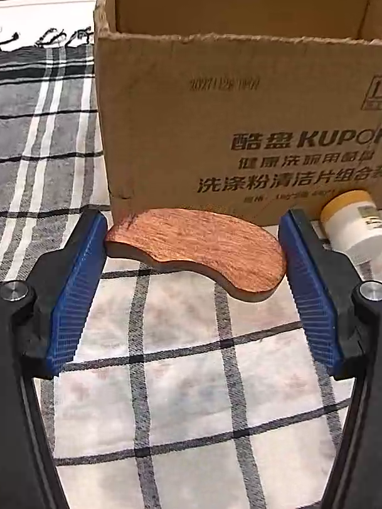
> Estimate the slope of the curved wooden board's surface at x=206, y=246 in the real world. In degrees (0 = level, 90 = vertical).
11°
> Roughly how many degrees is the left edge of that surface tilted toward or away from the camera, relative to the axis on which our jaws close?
0°
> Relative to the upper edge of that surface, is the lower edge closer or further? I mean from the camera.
Closer
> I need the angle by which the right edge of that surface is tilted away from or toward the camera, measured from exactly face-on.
Away by 2°
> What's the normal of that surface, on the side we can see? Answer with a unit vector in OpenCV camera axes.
(0.00, -0.36, -0.93)
